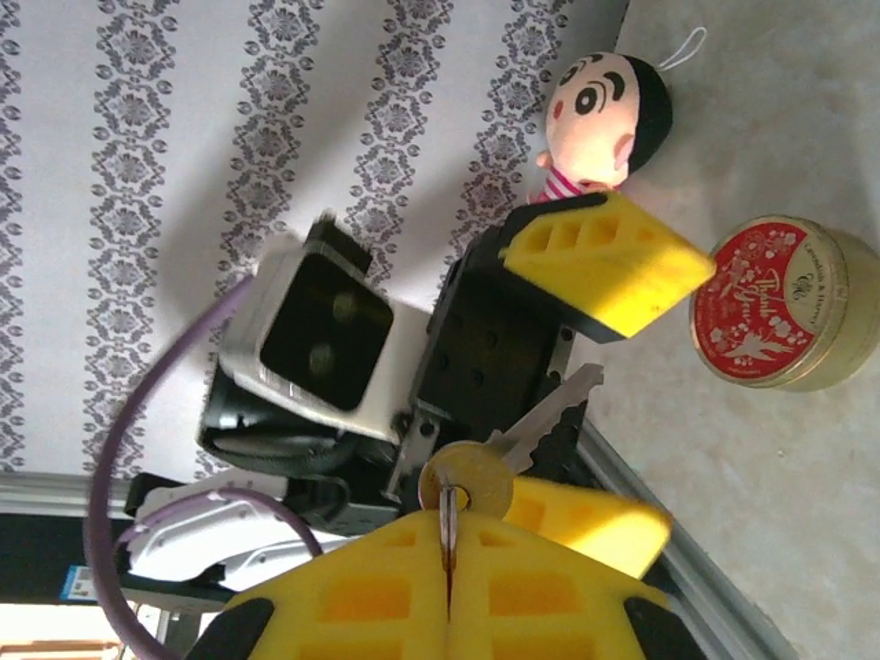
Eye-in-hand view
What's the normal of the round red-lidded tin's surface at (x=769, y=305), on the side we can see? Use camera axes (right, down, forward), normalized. [-0.94, -0.16, -0.29]
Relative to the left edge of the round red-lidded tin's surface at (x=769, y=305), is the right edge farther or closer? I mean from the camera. closer
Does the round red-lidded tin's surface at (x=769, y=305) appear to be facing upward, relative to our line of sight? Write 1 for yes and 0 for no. 1
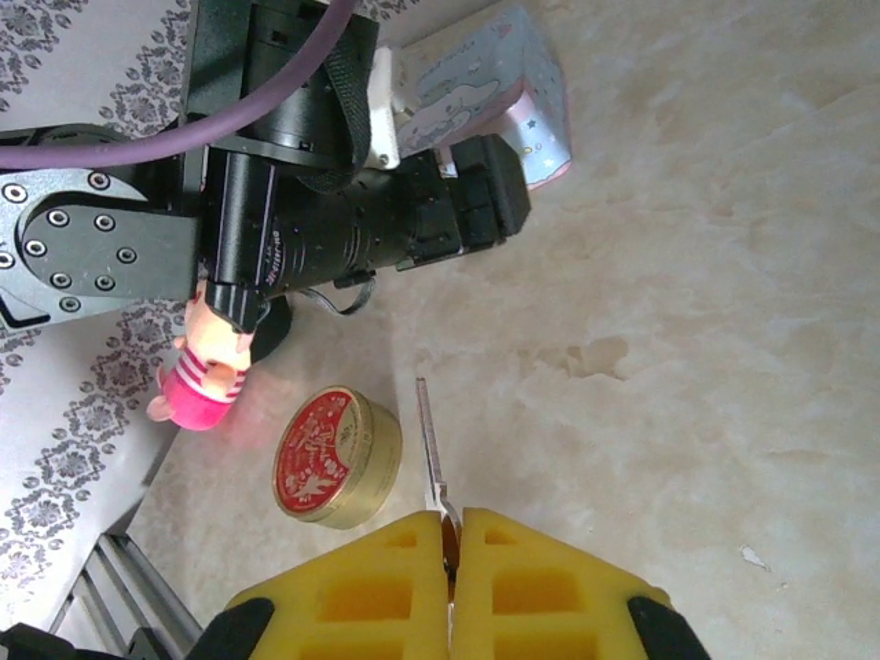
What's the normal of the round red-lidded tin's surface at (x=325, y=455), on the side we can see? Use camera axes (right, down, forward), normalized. [-0.63, -0.46, -0.63]
